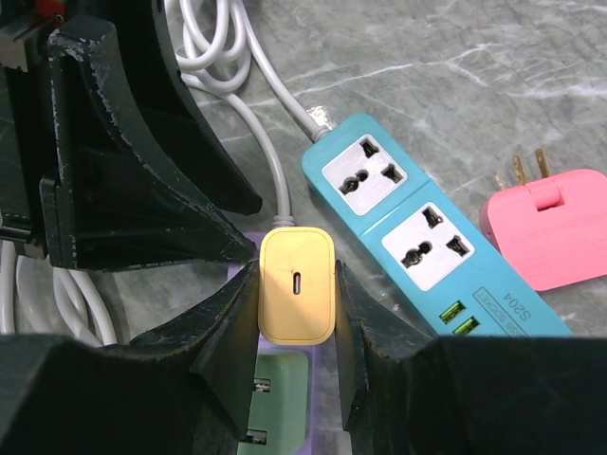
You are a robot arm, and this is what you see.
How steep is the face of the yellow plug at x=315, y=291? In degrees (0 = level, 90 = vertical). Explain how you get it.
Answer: Normal (right, down, forward): [-0.06, -0.30, -0.95]
Up: [-0.16, -0.17, -0.97]
Result: 9°.
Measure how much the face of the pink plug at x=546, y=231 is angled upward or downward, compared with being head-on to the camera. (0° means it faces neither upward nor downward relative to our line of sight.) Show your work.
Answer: Normal (right, down, forward): [-0.17, -0.18, -0.97]
Result: 11° upward.
